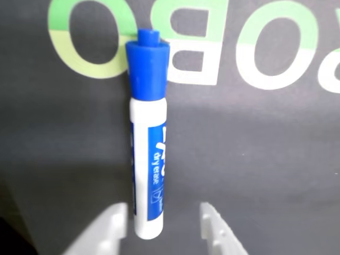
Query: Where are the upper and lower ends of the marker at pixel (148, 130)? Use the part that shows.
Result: (147, 29) and (148, 239)
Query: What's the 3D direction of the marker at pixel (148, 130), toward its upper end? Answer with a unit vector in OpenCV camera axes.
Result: (0.04, -0.87, -0.49)
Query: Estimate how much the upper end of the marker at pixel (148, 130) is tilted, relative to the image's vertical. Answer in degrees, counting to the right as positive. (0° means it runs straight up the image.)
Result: 0
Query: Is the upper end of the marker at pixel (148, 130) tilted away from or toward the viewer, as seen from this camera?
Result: Toward
